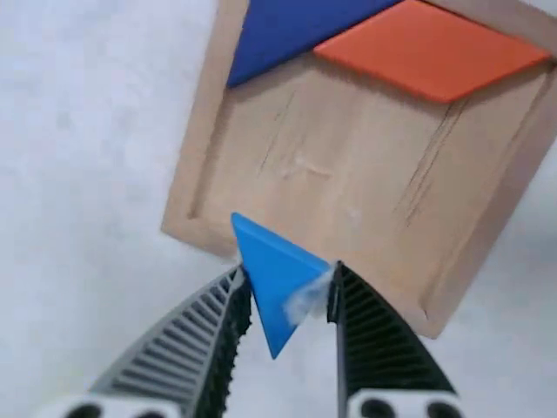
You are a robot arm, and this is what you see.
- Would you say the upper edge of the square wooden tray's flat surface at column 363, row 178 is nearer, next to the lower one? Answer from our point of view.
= yep
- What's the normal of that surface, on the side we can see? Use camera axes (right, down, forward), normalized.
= x=-0.02, y=0.38, z=-0.92
